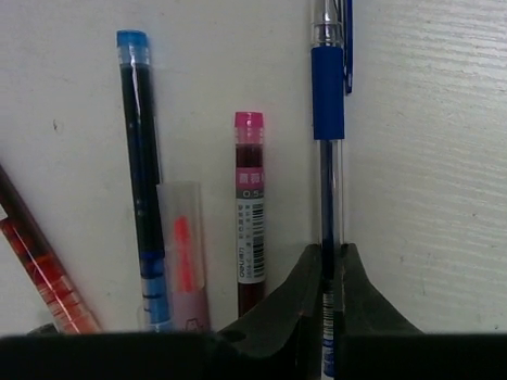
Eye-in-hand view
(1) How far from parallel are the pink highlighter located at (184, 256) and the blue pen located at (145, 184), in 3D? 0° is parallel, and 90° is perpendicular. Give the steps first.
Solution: Ends: upper (177, 182); lower (190, 333)
Axis, lower to upper (right, down, forward): (-0.06, -0.99, -0.10)
Other ends: upper (133, 31); lower (158, 332)
Other axis, lower to upper: (-0.04, -0.99, -0.11)
Result: 1°.
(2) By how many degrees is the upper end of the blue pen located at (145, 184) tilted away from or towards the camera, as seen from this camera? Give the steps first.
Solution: Ends: upper (133, 31); lower (158, 332)
Axis, lower to upper (right, down, forward): (-0.04, -0.99, -0.11)
Result: Towards the camera by 6°.
